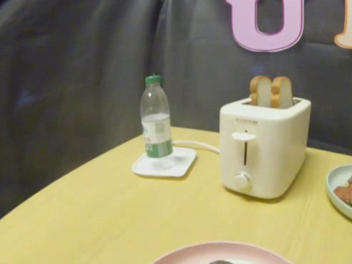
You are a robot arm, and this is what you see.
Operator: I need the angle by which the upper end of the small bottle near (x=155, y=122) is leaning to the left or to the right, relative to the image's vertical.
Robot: 6° left.
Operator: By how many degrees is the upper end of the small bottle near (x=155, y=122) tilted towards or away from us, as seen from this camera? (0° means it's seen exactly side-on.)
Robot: 7° towards.
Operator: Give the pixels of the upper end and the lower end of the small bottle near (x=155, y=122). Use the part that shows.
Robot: (x=153, y=75) and (x=162, y=170)
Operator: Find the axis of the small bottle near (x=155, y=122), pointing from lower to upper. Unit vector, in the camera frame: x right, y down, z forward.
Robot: [-0.10, -0.98, -0.18]
